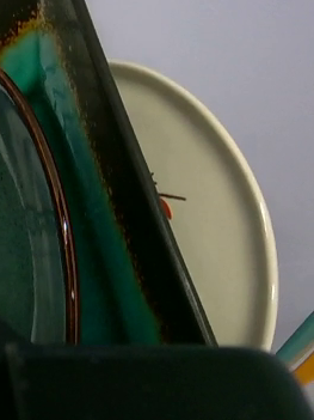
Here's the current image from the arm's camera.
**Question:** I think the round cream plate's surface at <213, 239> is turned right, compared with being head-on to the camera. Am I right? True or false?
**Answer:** False

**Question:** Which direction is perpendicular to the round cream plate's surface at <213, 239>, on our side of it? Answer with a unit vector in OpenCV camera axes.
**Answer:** [-0.55, -0.03, -0.83]

